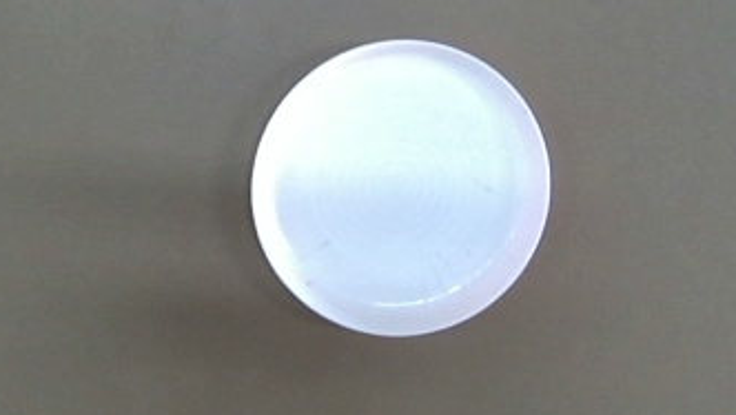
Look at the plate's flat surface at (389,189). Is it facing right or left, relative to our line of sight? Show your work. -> Normal (right, down, forward): (0.12, 0.19, -0.97)
Result: right
